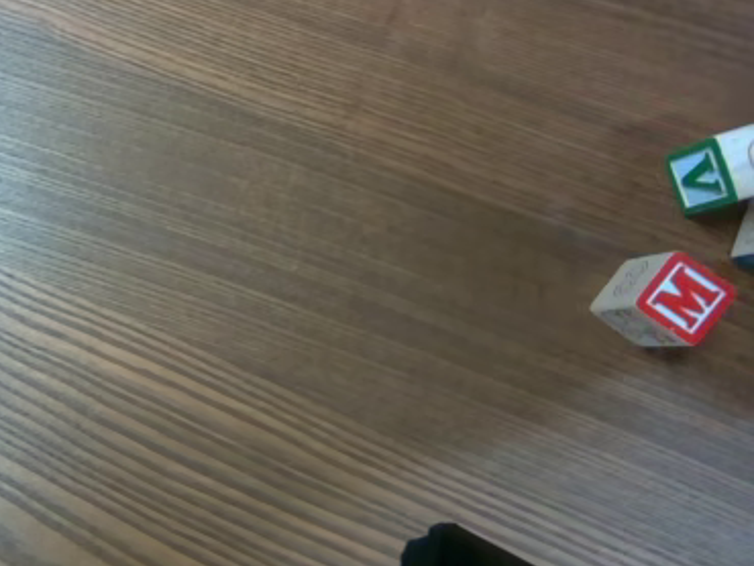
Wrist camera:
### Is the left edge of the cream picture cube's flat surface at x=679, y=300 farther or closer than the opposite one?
Closer

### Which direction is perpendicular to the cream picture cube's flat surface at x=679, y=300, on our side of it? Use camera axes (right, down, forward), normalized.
[0.29, -0.11, -0.95]

